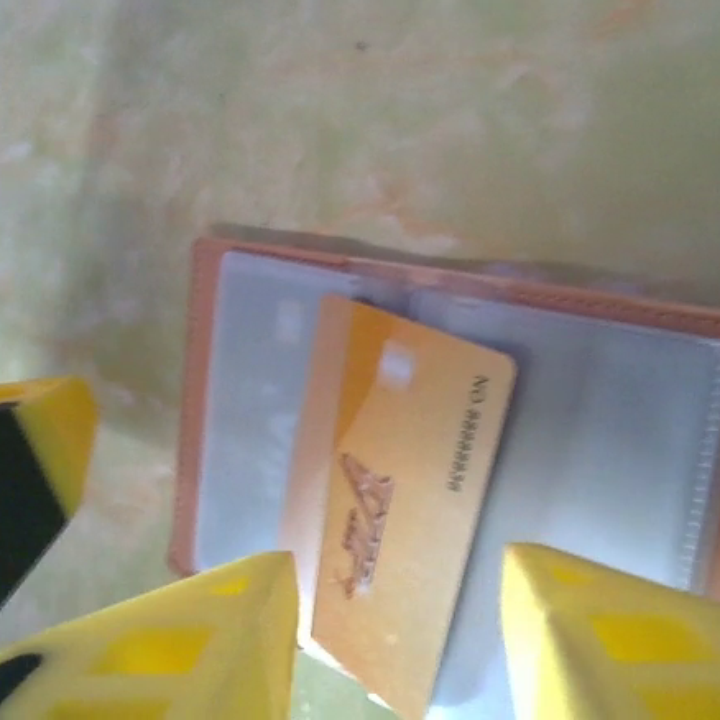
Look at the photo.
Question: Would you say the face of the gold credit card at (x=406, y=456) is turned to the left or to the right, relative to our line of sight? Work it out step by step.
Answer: Normal (right, down, forward): x=-0.56, y=0.09, z=-0.82
Result: Left

